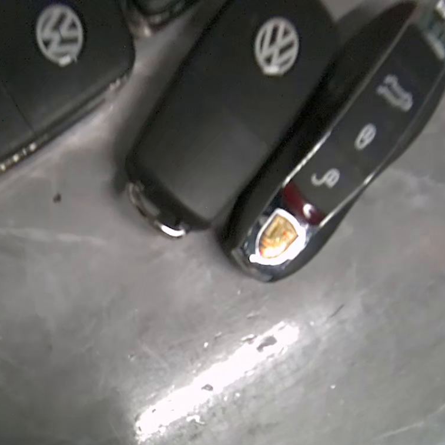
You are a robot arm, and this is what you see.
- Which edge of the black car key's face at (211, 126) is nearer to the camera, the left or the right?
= left
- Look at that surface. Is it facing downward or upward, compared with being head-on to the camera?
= up
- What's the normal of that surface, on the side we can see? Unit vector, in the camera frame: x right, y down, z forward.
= (0.44, -0.13, -0.89)
